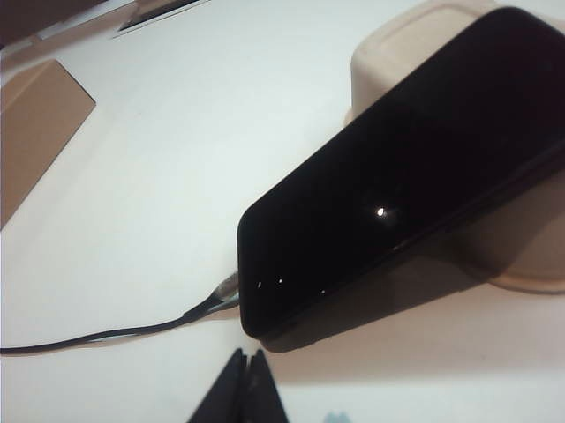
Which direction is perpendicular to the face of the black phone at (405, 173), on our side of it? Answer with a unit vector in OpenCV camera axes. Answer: [-0.67, -0.42, -0.61]
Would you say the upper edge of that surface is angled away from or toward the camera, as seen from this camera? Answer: Away from the camera.
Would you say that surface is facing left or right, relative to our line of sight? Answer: Left.
